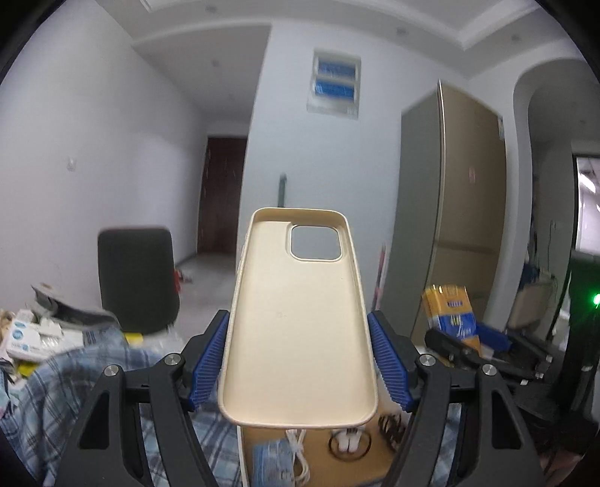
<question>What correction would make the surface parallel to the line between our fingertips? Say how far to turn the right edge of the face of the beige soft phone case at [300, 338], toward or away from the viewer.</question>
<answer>Turn it 1 degree toward the viewer.</answer>
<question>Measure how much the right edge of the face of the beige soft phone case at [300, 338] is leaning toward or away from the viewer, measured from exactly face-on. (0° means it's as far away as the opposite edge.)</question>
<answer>2 degrees away.</answer>
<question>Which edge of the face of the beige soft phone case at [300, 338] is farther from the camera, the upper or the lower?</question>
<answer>Upper.</answer>
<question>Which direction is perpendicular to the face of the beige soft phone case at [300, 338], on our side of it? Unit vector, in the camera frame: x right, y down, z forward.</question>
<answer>(0.04, -0.71, -0.70)</answer>
